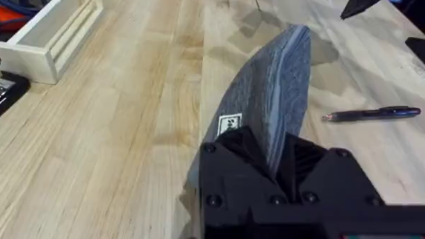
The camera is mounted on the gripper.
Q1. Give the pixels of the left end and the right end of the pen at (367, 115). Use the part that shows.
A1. (322, 118) and (420, 110)

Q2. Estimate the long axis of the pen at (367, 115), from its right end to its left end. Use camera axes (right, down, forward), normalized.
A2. (-0.96, 0.07, -0.28)

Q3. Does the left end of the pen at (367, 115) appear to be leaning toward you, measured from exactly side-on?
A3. yes

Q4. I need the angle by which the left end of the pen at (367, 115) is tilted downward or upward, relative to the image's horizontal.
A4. 5 deg downward

